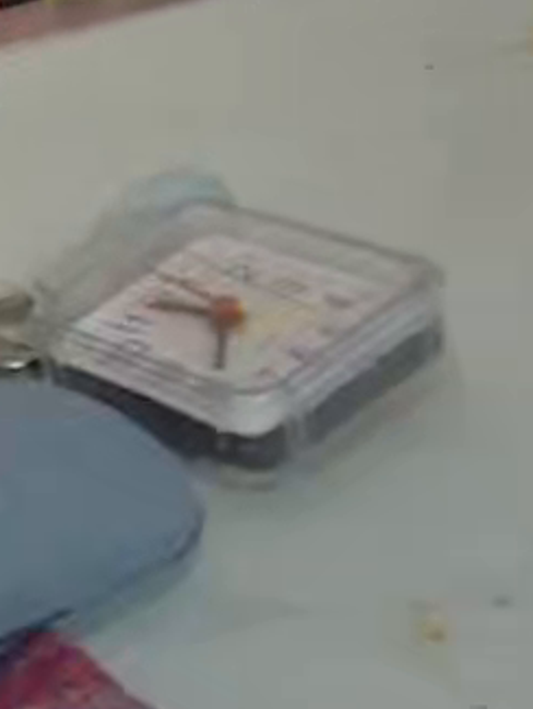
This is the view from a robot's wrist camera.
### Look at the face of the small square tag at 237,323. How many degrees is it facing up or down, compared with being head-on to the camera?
Up by 36 deg.

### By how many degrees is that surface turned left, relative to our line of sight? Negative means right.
13

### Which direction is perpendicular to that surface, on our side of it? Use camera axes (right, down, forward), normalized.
(-0.17, -0.57, -0.80)

